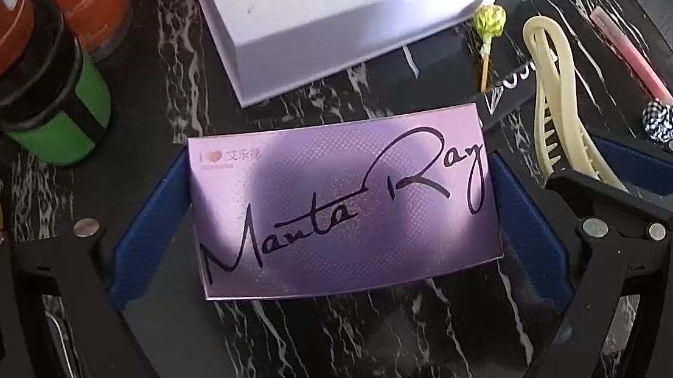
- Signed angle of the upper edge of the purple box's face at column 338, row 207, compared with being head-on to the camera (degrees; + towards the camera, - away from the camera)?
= 5
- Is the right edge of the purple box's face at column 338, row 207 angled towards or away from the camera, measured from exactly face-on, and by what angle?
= 2 deg away
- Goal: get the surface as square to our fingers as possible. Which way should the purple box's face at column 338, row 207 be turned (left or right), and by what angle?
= turn it 2 deg left
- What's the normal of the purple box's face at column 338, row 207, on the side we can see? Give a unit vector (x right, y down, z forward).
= x=0.04, y=0.03, z=-1.00
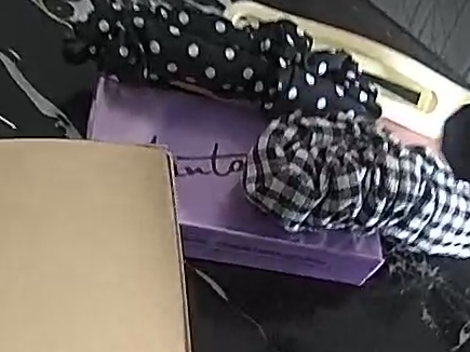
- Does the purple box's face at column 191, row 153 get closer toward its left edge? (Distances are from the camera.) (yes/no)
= yes
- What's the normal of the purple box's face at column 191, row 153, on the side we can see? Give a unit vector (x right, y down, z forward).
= x=0.31, y=-0.58, z=-0.75
